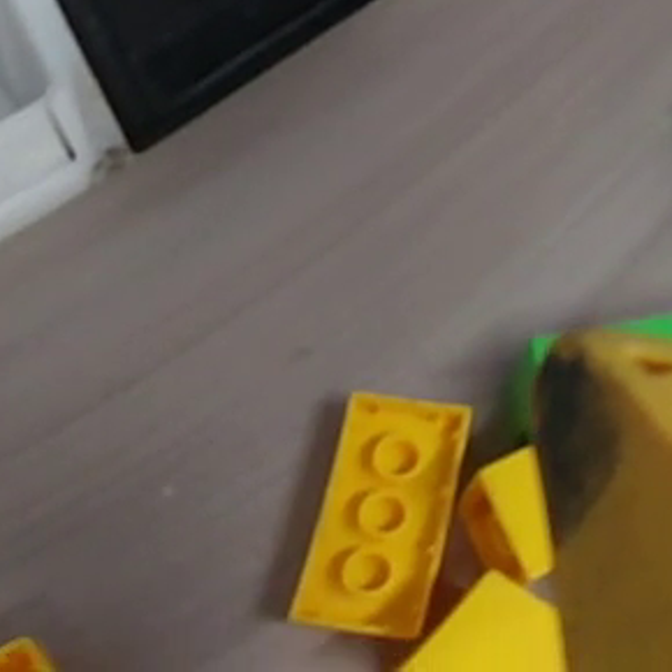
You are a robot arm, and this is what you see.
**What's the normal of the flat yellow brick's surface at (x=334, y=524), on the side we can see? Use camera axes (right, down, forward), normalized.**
[-0.02, -0.45, -0.89]

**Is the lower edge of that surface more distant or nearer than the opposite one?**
nearer

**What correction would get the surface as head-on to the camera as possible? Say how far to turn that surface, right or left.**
0 degrees

